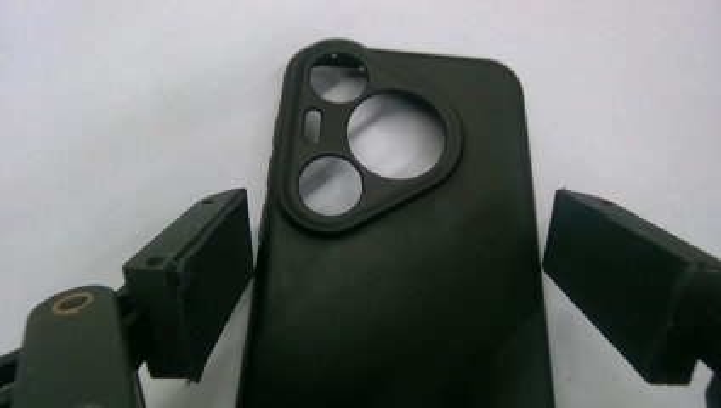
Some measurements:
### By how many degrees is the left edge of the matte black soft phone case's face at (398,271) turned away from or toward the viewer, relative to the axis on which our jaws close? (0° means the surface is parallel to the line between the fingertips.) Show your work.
Normal (right, down, forward): (0.04, -0.26, -0.97)
Line between the fingertips: (1.00, 0.00, 0.00)
Result: 2° toward.

